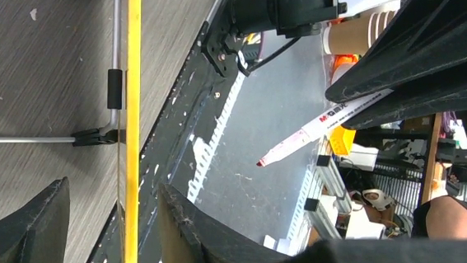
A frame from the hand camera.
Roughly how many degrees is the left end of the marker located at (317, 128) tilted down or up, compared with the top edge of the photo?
31 degrees down
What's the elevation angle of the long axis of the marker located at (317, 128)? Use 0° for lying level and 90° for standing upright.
48 degrees
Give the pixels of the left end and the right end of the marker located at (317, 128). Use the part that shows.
(257, 165) and (388, 85)
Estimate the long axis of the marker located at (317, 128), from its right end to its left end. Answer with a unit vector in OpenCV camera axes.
[-0.82, 0.56, 0.10]
